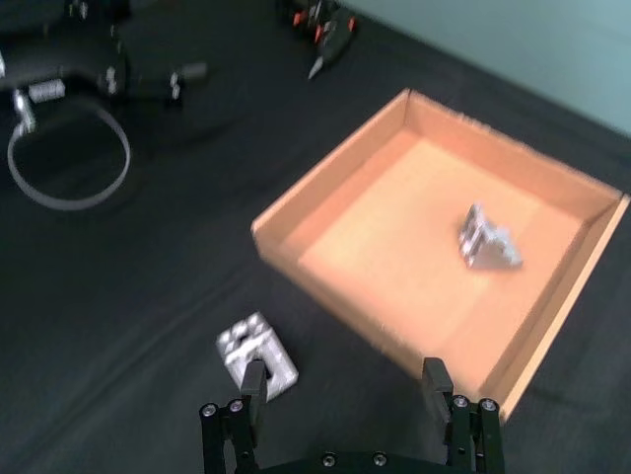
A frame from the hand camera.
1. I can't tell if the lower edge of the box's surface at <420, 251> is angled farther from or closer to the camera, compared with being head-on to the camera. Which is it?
Closer to the camera
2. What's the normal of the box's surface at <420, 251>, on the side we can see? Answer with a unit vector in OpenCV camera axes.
x=-0.02, y=-0.55, z=-0.83
